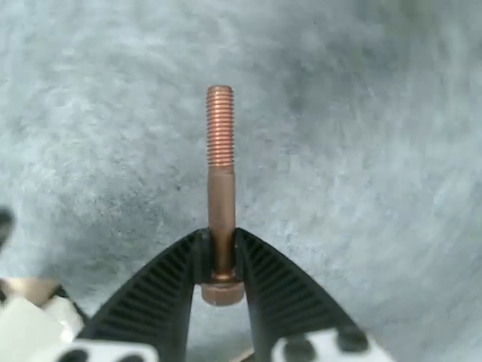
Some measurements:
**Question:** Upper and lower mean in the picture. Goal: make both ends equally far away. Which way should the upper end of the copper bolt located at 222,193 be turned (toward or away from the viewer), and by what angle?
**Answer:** Turn it 6° away from the viewer.

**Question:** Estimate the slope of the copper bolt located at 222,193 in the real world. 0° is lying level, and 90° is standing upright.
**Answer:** 20°.

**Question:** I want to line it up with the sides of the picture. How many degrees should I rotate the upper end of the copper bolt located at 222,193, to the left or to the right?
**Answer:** Turn it 2° to the right.

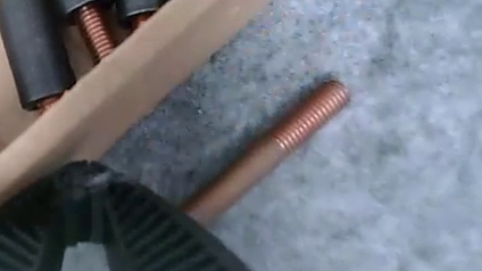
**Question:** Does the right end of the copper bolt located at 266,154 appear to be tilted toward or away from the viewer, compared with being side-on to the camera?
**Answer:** Away from the viewer.

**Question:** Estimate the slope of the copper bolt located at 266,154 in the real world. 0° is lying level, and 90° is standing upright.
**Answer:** 3°.

